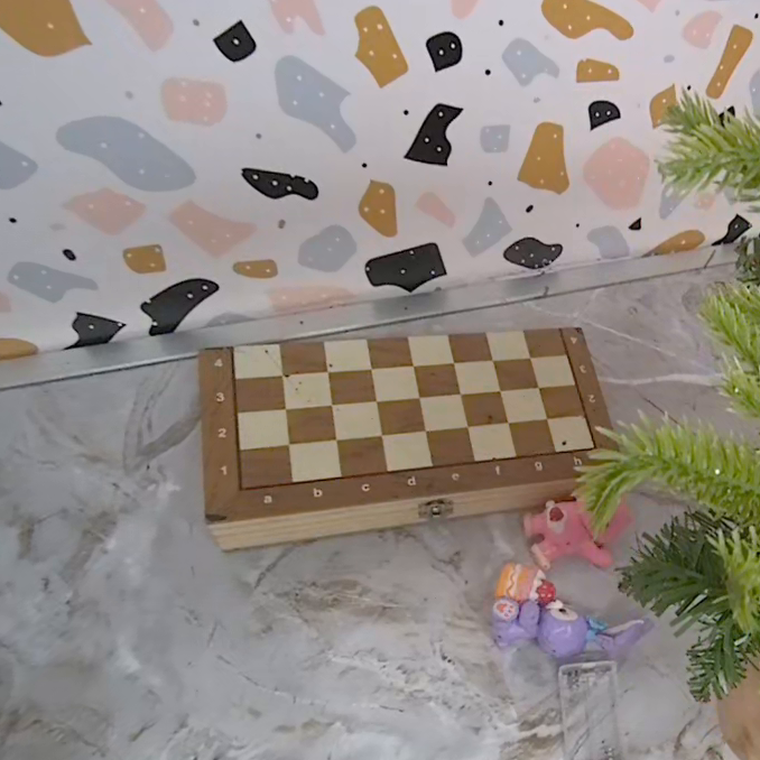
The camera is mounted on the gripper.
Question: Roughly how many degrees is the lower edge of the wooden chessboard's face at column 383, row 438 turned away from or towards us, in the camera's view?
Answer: towards by 36 degrees

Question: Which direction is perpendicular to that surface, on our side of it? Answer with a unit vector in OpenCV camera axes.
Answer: x=-0.07, y=-0.64, z=-0.77

